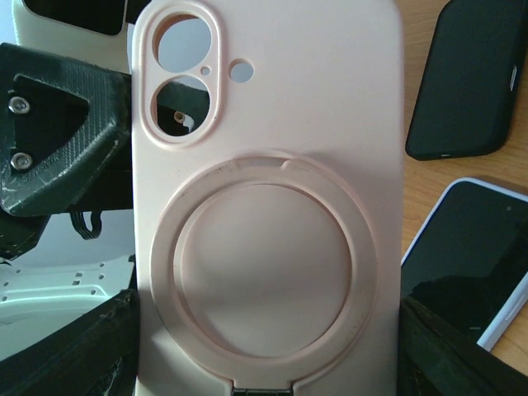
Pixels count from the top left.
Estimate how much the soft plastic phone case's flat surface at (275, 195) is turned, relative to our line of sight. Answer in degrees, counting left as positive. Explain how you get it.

Normal (right, down, forward): (-0.12, -0.02, -0.99)
Result: 5

